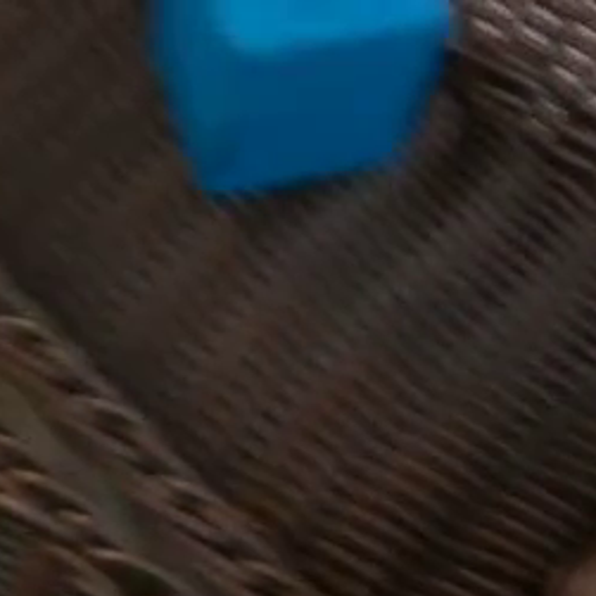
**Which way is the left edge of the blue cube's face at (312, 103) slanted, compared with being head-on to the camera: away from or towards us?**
towards

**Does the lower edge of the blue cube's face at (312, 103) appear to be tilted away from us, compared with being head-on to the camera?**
yes

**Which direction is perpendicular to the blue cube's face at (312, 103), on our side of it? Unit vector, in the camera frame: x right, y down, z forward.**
x=0.28, y=0.83, z=-0.47

